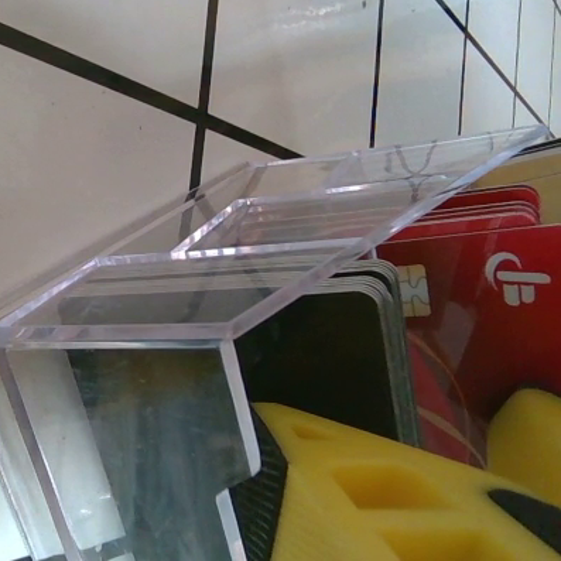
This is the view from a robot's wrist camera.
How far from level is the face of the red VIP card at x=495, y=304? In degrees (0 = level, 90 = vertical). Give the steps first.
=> Normal (right, down, forward): (-0.21, 0.33, -0.92)
Up: (0.86, 0.08, -0.51)
Result: 71°.
